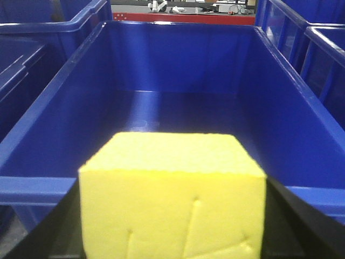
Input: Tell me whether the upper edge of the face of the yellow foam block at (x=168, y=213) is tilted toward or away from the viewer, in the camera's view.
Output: toward
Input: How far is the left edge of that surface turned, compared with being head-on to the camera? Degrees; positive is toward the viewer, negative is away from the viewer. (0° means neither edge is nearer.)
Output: 2
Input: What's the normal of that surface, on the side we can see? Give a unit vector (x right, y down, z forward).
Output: (0.04, 0.30, -0.95)
